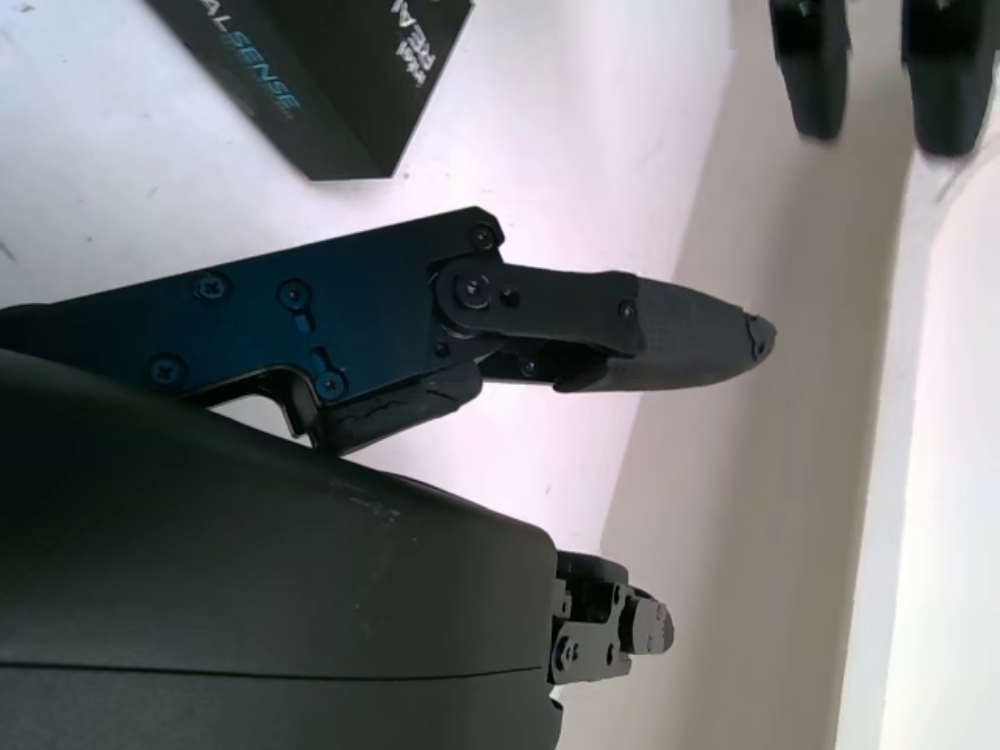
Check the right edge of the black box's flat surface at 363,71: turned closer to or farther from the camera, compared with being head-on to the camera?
Farther from the camera
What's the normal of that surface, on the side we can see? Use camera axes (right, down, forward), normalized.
[0.89, 0.14, -0.43]
